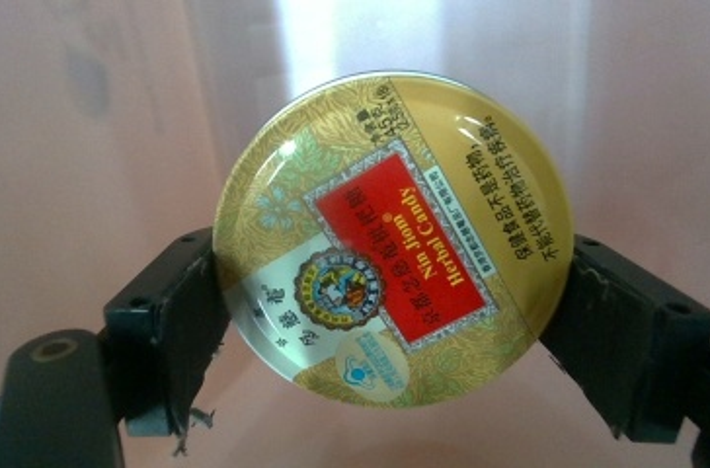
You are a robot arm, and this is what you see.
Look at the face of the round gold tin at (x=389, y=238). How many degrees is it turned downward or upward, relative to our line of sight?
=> Downward by 17 degrees
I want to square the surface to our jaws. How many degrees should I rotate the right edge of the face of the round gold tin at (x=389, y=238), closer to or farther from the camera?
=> Turn it farther from the camera by 3 degrees
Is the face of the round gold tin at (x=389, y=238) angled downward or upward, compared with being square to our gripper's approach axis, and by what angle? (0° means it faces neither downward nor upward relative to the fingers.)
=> Upward by 2 degrees
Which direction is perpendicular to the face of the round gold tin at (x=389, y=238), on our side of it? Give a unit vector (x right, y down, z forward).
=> [-0.02, 0.28, -0.96]
